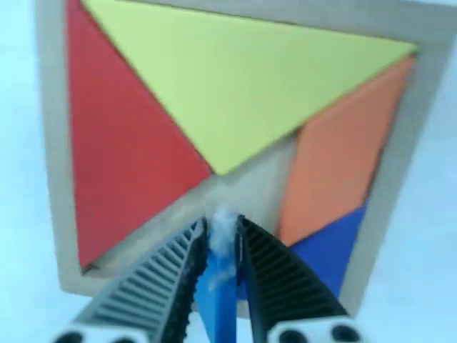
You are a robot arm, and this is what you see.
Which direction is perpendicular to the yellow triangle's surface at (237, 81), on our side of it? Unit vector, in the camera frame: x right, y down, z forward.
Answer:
x=-0.09, y=0.32, z=-0.94
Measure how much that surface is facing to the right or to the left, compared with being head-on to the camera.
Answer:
4° to the left
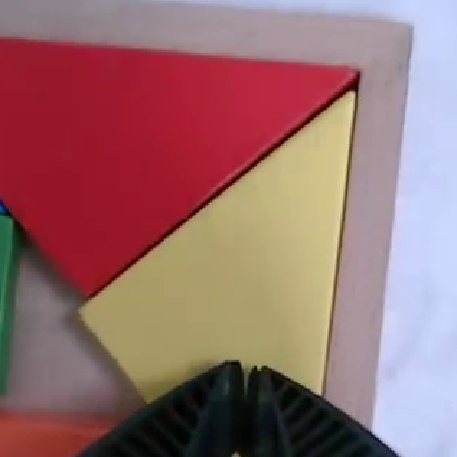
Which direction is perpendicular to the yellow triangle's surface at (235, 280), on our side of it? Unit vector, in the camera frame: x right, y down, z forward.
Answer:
x=-0.03, y=-0.04, z=-1.00
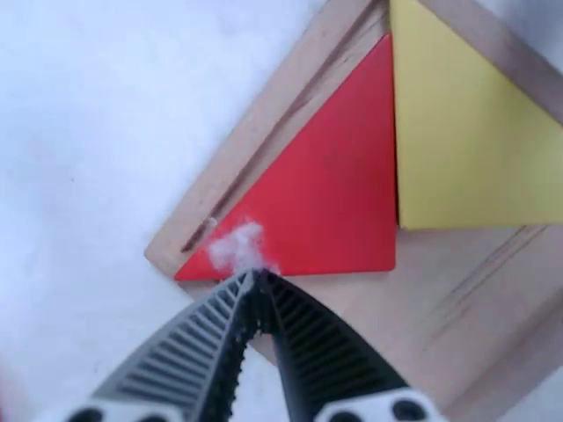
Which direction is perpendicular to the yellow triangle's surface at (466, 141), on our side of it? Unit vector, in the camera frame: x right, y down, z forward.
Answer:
x=-0.11, y=0.17, z=-0.98
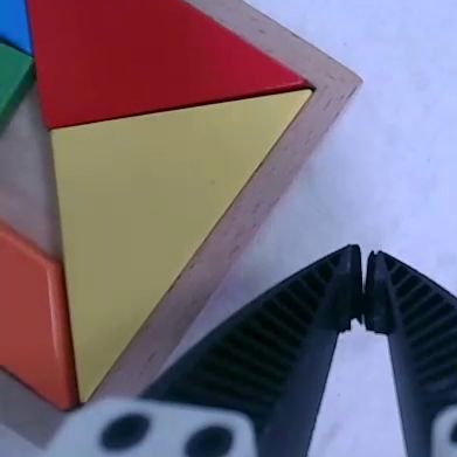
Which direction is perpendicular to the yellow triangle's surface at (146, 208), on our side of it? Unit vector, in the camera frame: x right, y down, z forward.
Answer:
x=-0.14, y=-0.06, z=-0.99
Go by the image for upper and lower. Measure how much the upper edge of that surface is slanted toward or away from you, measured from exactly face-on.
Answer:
6° away from me
